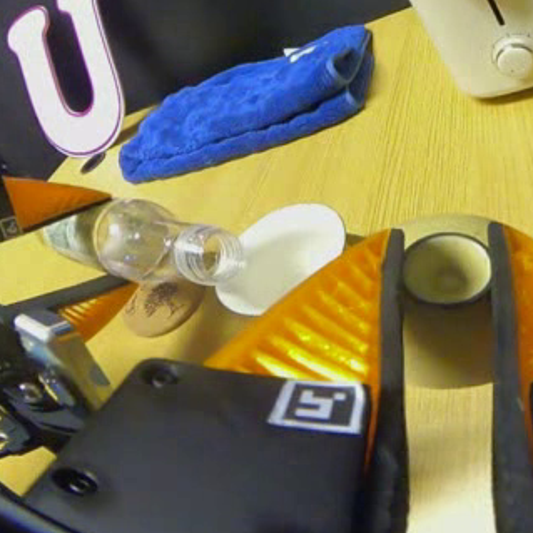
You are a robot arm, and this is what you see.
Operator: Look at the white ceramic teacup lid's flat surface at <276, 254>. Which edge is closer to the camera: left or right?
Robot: The right edge.
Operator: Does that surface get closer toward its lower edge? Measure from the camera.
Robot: Yes.
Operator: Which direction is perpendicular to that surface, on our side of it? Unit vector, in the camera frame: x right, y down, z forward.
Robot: [-0.59, -0.44, -0.68]
